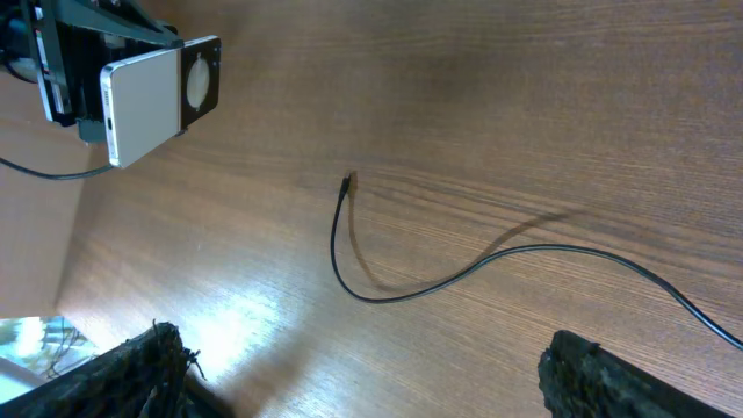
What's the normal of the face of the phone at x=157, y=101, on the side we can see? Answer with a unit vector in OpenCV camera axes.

(0.98, 0.22, 0.01)

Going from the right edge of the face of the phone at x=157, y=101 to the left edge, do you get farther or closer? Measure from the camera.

Closer.

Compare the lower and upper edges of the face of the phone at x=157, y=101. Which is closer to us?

The upper edge.

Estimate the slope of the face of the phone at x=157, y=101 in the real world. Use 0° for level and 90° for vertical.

57 deg.

